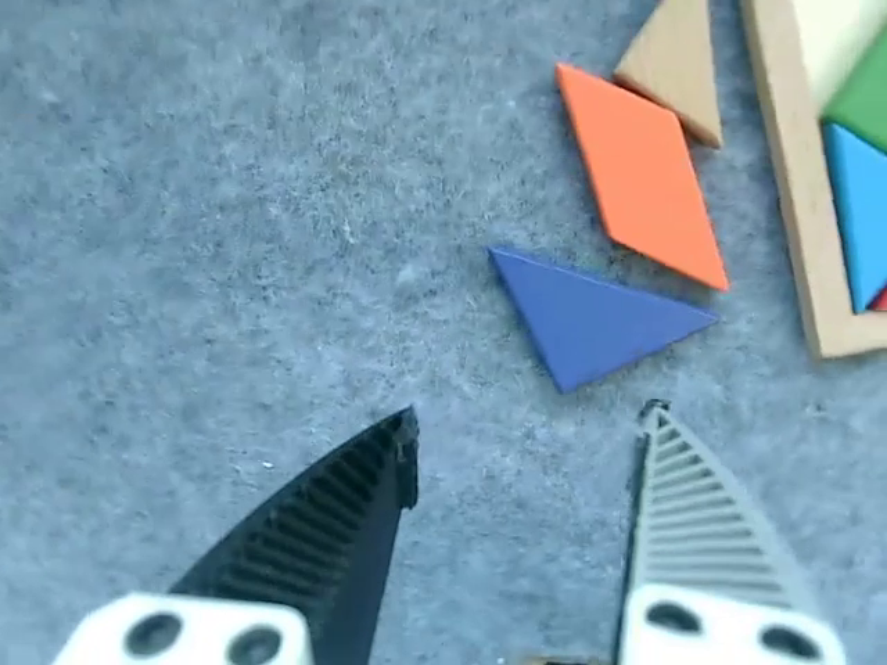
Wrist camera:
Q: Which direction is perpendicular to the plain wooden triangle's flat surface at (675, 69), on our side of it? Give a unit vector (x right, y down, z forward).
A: (-0.13, 0.15, -0.98)
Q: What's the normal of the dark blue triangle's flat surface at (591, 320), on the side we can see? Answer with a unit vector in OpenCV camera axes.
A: (-0.11, 0.13, -0.99)
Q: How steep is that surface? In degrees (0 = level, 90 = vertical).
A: 2°
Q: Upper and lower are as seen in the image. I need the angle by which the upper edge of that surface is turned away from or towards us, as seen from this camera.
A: 6° towards
